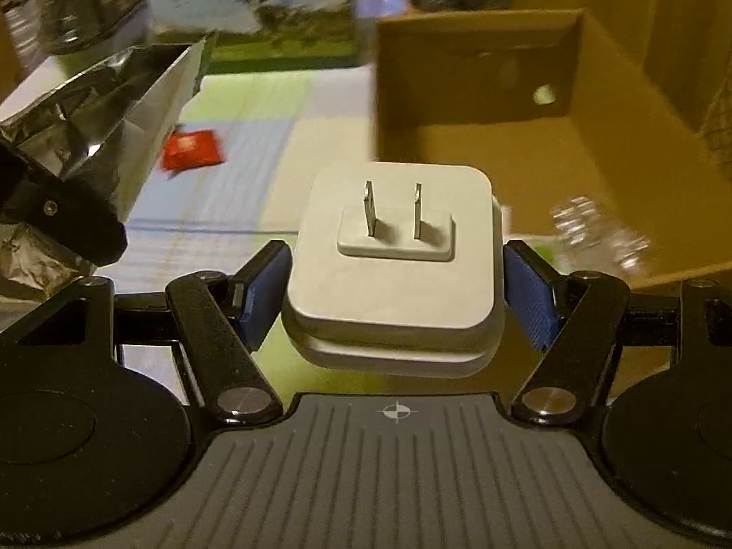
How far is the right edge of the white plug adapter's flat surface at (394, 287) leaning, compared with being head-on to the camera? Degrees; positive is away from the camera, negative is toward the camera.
-5

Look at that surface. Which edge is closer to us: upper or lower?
The lower edge

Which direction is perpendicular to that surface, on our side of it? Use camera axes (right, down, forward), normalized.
(-0.11, -0.52, -0.84)

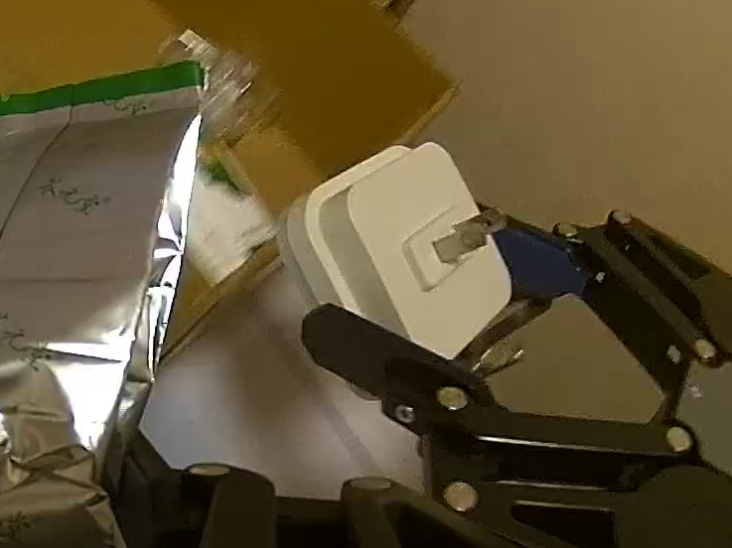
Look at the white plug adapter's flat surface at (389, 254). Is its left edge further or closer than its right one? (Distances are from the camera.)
Closer

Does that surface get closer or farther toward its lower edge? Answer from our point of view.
Closer

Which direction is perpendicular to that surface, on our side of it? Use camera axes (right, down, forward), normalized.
(0.62, -0.27, -0.73)

